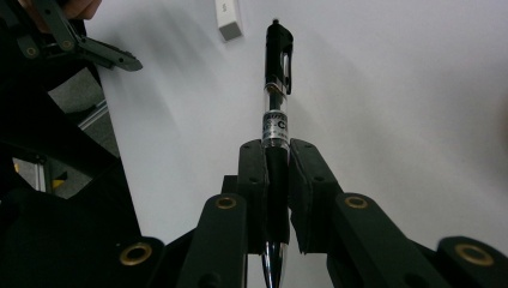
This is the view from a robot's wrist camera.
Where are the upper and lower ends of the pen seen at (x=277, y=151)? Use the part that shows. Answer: (x=278, y=19) and (x=275, y=287)
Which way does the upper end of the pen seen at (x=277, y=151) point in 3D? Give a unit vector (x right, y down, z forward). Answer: [0.05, -0.89, 0.46]
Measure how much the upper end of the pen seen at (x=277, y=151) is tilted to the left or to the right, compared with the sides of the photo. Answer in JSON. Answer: {"direction": "right", "degrees": 1}
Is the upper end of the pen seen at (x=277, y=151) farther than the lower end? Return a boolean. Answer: True
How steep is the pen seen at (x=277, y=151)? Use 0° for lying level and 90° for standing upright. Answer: 4°
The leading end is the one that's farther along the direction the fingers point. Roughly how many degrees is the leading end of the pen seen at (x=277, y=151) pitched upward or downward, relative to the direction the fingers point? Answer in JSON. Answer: {"direction": "up", "degrees": 45}
